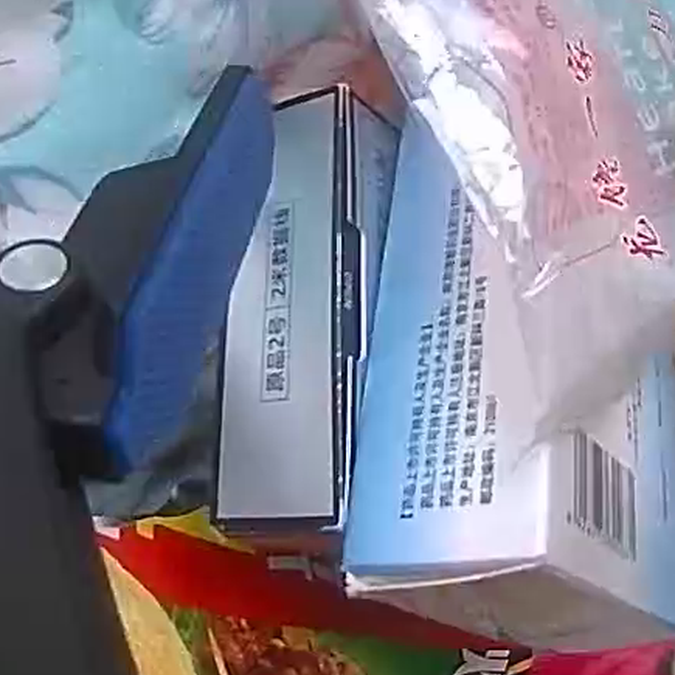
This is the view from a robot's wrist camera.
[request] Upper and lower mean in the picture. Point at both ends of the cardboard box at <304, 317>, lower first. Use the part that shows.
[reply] <274, 545> and <340, 85>
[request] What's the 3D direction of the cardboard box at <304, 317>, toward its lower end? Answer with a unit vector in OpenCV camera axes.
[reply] [-0.13, 0.95, -0.29]
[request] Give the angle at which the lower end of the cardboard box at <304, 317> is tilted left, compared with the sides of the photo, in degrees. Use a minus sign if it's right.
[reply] 8
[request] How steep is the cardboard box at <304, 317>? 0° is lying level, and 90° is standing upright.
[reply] 27°.
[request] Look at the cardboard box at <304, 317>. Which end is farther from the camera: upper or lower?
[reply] Upper.
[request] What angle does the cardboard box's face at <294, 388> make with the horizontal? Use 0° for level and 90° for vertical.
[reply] 87°.
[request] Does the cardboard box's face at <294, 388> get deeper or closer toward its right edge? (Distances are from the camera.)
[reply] Closer.
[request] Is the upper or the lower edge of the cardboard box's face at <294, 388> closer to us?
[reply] Lower.
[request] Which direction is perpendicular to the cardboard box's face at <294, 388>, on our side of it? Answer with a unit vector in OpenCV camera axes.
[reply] [-0.54, -0.31, -0.78]
